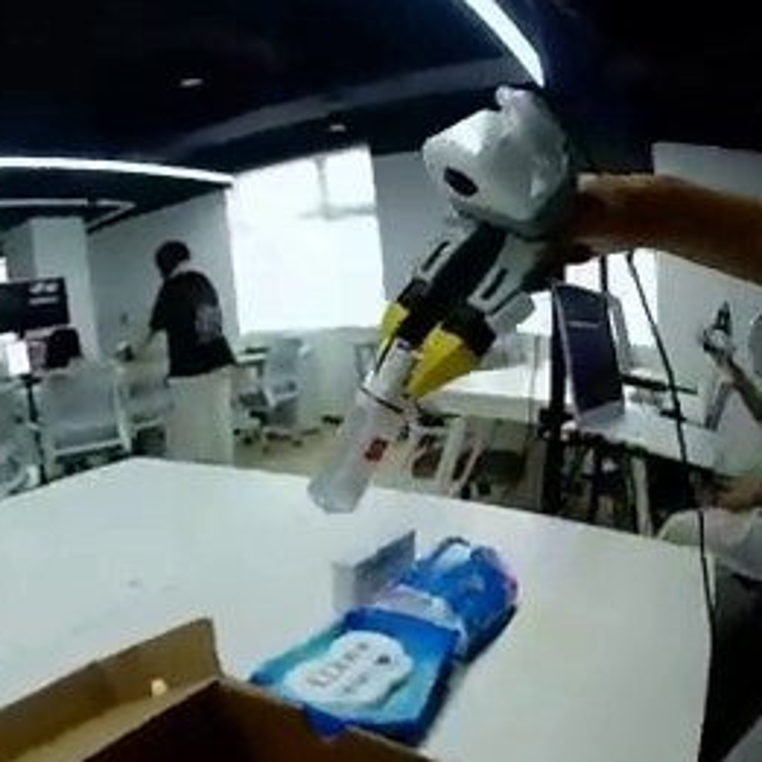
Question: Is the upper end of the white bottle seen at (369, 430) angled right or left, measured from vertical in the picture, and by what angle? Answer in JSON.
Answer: {"direction": "right", "degrees": 25}

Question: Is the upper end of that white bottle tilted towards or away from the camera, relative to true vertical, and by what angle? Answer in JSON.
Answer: {"direction": "none", "degrees": 0}

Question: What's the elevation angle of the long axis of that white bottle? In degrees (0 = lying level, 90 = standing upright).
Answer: 64 degrees

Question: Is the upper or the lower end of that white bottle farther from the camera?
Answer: lower

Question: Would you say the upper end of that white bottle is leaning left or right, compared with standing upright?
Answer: right

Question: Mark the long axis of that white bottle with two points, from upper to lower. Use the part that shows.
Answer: (406, 348) and (330, 512)

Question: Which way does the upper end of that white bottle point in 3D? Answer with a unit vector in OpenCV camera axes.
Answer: [0.42, -0.90, -0.08]

